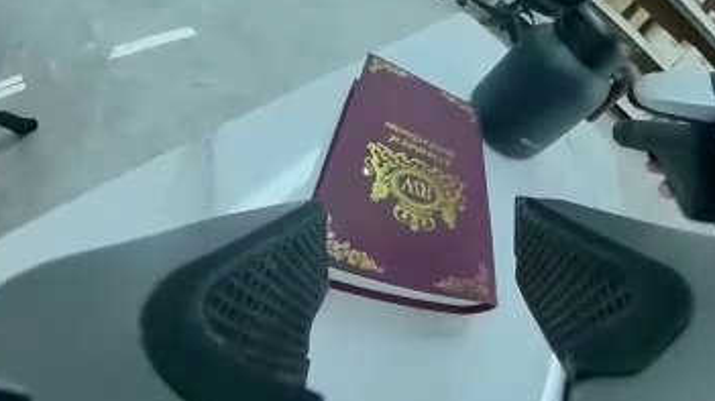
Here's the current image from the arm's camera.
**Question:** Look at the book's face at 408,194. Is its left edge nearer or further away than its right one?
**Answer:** nearer

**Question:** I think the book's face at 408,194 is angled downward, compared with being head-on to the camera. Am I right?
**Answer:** no

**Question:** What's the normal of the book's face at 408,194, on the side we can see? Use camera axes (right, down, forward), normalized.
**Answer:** x=0.38, y=-0.36, z=-0.85

